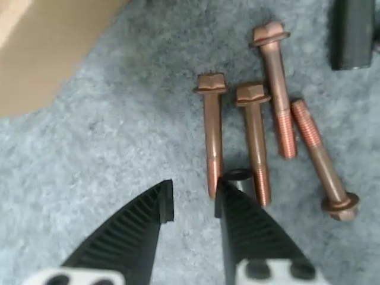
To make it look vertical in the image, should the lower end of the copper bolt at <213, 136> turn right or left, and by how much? turn it 1° left
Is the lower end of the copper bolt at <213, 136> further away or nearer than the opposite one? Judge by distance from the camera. further away
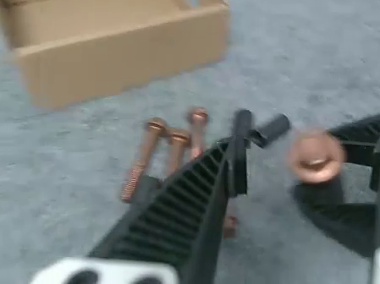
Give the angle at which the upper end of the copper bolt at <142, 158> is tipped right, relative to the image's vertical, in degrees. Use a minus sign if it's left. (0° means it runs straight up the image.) 24
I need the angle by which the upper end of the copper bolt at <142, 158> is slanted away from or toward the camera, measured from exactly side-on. 30° away
